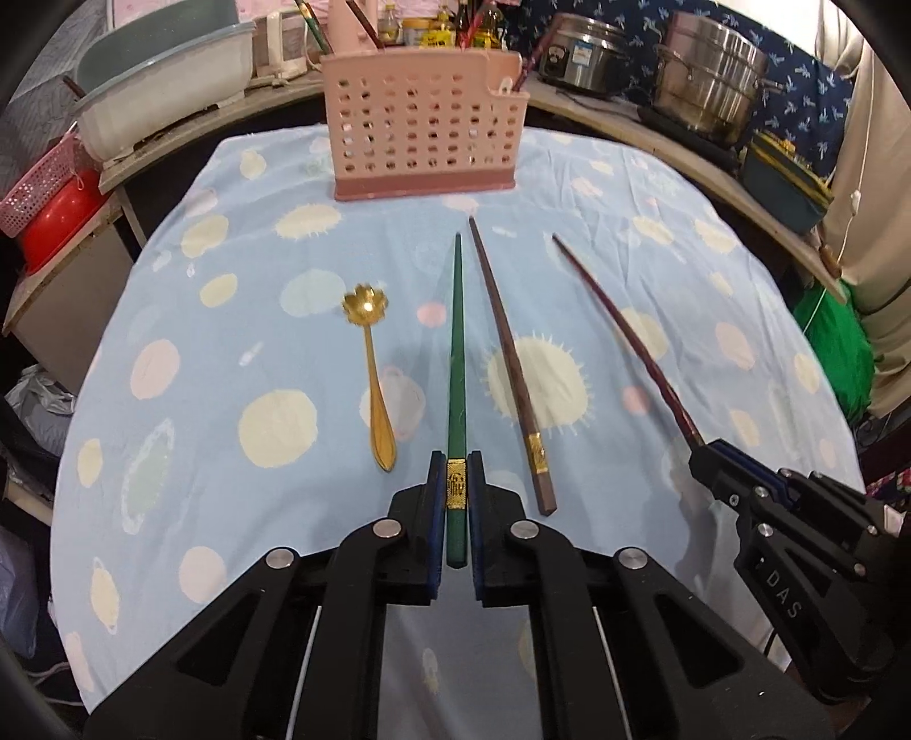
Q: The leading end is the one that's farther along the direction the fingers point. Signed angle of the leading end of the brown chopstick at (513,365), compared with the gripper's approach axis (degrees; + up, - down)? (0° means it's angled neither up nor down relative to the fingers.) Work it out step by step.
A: Ends: upper (470,217); lower (549,515)
Axis, lower to upper (right, down, forward): (-0.12, -0.82, 0.57)
Fingers: (-0.01, -0.27, 0.96)
Result: 40
